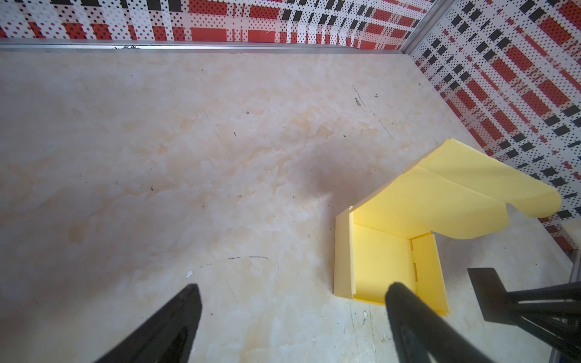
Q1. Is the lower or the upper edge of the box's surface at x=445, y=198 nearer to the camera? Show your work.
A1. Normal (right, down, forward): [-0.11, 0.84, -0.54]
Result: Upper.

